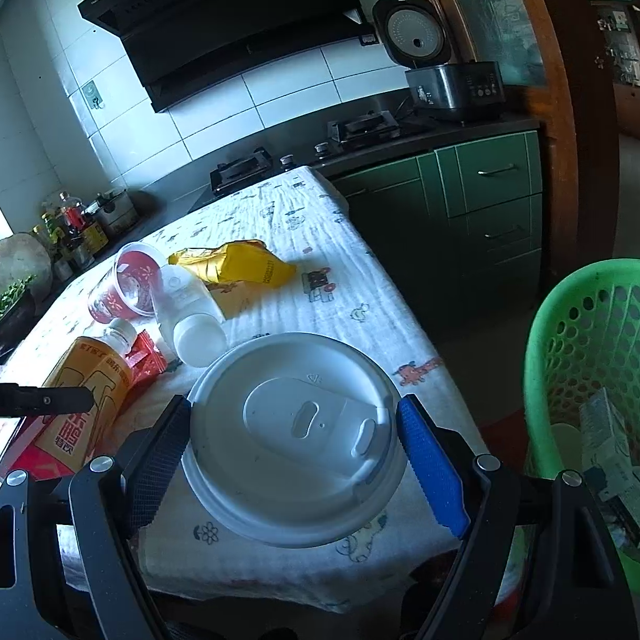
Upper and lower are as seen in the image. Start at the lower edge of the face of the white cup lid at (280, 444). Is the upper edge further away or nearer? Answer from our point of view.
further away

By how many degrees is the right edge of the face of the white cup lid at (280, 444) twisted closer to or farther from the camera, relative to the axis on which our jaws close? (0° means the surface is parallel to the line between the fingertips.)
1° farther from the camera

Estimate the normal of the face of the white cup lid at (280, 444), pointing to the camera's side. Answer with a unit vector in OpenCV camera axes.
x=0.08, y=-0.58, z=-0.81

